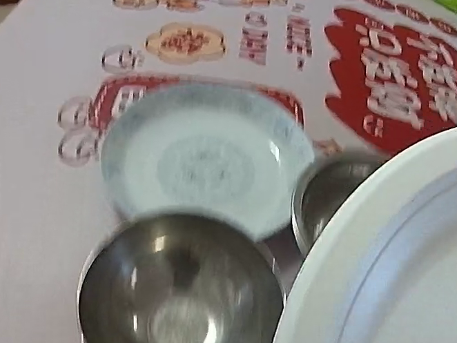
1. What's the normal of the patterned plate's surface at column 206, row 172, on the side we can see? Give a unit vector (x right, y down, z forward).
[0.15, -0.61, -0.78]
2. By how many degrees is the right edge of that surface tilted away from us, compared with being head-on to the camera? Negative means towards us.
8
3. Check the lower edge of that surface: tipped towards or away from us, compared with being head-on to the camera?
Towards us.
